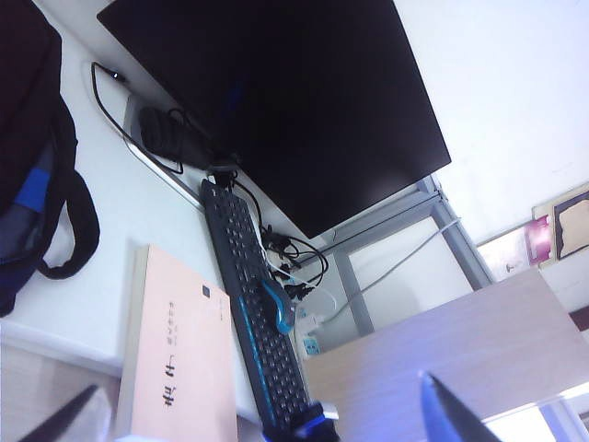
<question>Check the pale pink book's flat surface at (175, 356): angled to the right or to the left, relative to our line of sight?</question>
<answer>To the right</answer>
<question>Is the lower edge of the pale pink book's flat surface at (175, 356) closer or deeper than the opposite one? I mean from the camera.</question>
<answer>Closer</answer>
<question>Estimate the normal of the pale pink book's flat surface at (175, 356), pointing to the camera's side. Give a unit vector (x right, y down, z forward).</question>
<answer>(0.86, -0.43, -0.27)</answer>
